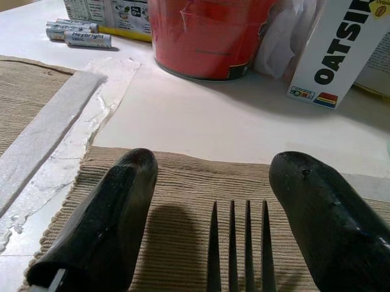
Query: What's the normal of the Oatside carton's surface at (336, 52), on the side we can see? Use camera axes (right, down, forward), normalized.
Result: x=-0.40, y=0.65, z=-0.65
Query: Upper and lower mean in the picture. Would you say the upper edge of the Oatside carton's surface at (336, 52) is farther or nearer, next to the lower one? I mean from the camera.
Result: Nearer
